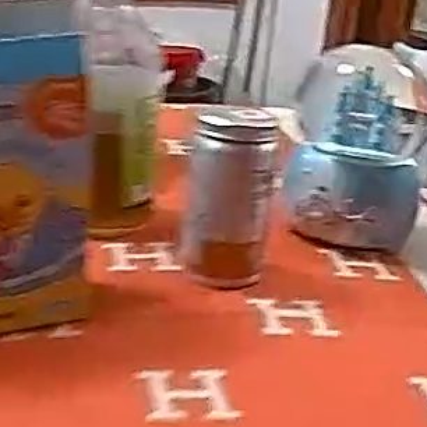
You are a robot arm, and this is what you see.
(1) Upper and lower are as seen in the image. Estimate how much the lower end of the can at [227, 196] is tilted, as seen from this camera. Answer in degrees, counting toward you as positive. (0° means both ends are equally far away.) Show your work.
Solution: Ends: lower [218, 286]; upper [237, 107]
Axis, upper to lower (right, down, forward): [-0.08, 0.94, 0.32]
Result: -18
